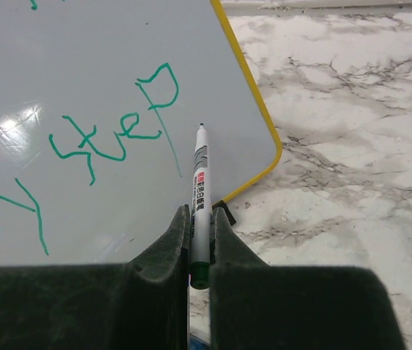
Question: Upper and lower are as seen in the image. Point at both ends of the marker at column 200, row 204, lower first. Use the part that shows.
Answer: column 200, row 289 and column 201, row 123

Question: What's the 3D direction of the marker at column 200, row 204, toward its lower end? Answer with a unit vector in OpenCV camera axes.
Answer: (0.01, 0.55, -0.84)

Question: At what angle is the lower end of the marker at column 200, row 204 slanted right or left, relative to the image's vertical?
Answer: 0 degrees

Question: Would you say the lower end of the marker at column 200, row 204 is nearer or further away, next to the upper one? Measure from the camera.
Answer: nearer

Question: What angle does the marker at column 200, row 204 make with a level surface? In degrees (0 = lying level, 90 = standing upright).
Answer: 29 degrees

